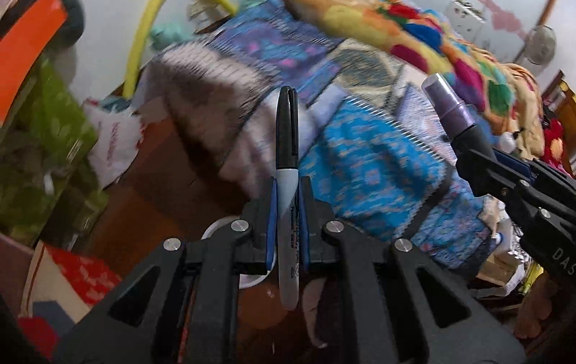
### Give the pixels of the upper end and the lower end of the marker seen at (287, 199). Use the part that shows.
(286, 86) and (289, 309)

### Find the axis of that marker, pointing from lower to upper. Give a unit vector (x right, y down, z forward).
x=-0.01, y=-1.00, z=0.03

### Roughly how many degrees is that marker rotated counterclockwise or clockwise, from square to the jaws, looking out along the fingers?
1° CCW

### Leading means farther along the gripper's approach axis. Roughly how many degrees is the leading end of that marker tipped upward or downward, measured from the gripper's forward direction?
59° up

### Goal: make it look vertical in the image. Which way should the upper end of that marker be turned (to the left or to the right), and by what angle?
turn it 1° right

